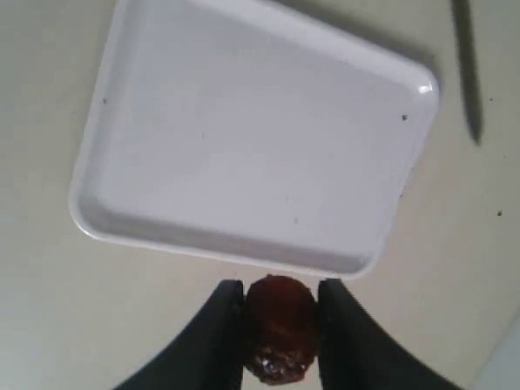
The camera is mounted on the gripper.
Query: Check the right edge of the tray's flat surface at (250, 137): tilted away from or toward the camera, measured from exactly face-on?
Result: Away from the camera
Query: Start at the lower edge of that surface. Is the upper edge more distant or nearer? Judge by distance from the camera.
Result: Nearer
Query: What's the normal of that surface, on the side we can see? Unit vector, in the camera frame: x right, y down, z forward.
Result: x=0.30, y=0.28, z=-0.91
